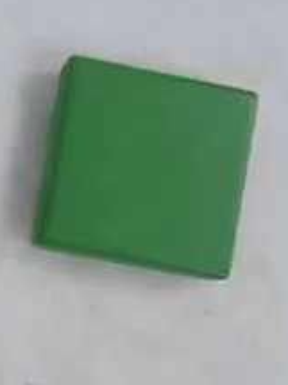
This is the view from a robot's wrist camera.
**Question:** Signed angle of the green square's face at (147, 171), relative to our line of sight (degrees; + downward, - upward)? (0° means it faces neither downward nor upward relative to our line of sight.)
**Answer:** -9

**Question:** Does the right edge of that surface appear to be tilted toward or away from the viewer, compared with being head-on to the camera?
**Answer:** away from the viewer

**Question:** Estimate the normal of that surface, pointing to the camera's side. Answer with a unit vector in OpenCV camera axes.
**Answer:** x=0.31, y=-0.13, z=-0.94

